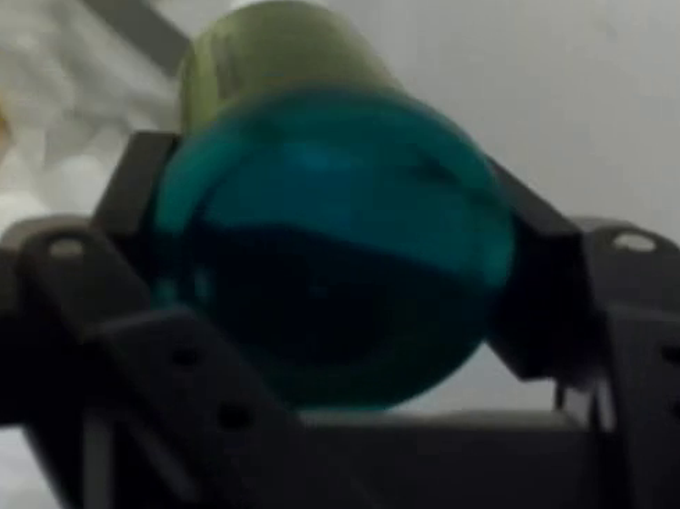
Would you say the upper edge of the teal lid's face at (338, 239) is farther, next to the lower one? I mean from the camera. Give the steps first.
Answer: Normal (right, down, forward): x=0.15, y=0.42, z=-0.89
Result: no
